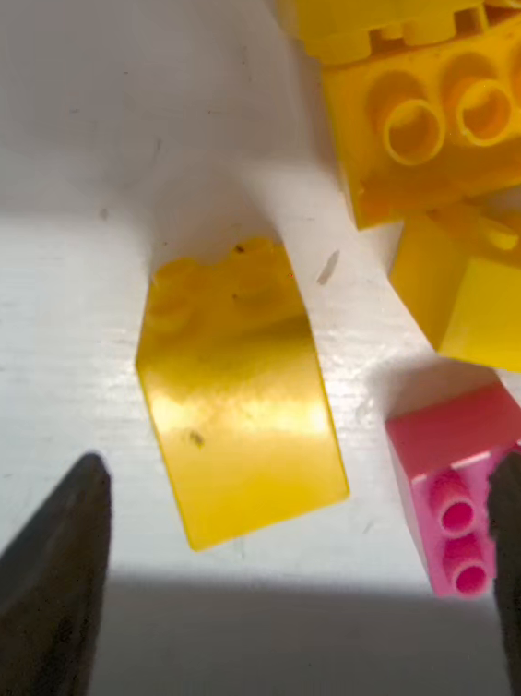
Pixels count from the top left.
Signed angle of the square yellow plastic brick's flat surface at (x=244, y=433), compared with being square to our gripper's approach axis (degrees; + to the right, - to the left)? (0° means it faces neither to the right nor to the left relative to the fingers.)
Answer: 7
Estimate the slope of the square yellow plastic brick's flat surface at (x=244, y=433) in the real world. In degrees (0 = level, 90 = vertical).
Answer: 2 degrees
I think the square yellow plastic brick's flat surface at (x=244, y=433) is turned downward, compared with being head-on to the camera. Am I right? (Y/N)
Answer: Y
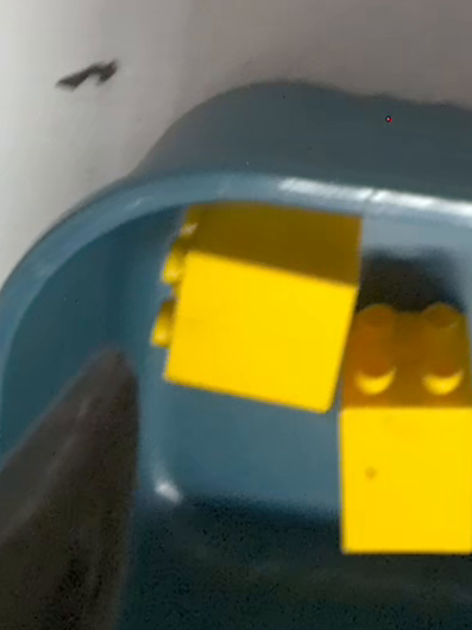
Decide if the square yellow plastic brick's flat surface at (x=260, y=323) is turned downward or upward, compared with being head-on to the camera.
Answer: Down
